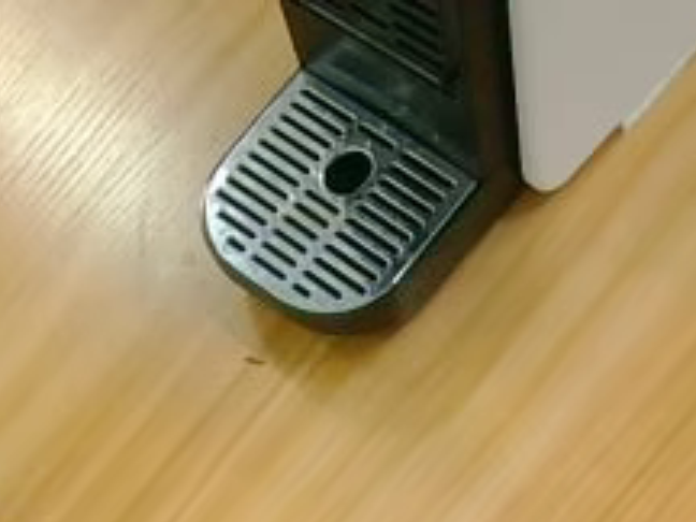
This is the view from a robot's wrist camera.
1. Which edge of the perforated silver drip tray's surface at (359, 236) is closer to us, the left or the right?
right
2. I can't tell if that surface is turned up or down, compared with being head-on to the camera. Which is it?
up
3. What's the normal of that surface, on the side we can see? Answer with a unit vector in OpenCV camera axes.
x=-0.21, y=-0.60, z=-0.77
